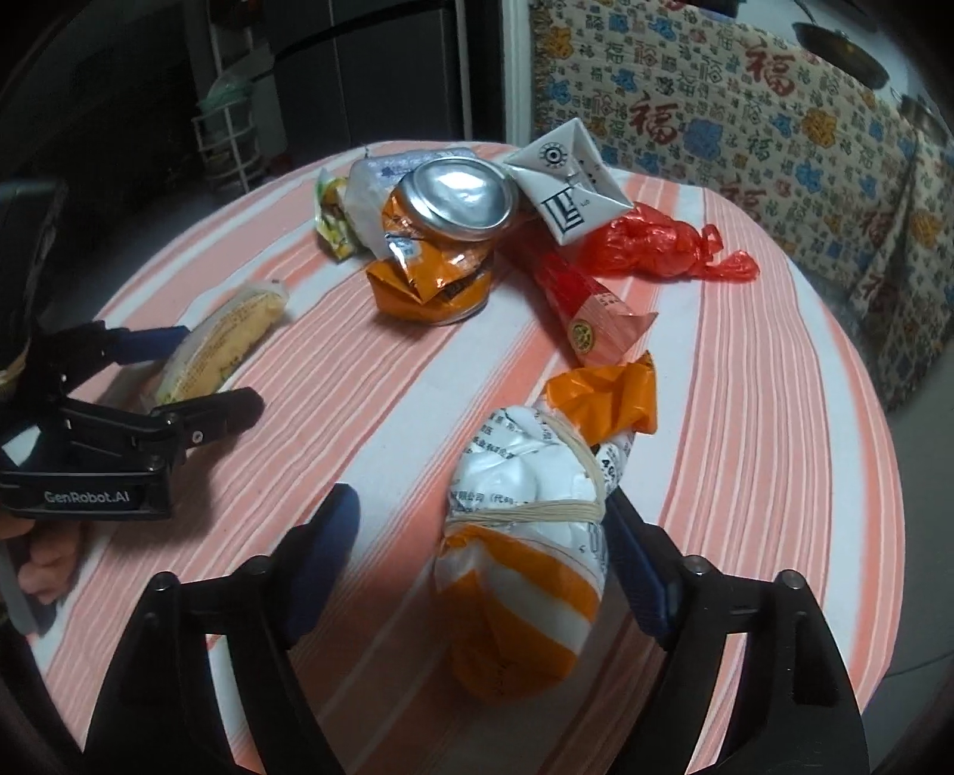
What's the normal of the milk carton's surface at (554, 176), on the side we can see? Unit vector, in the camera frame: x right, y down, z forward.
x=-0.23, y=0.49, z=-0.84
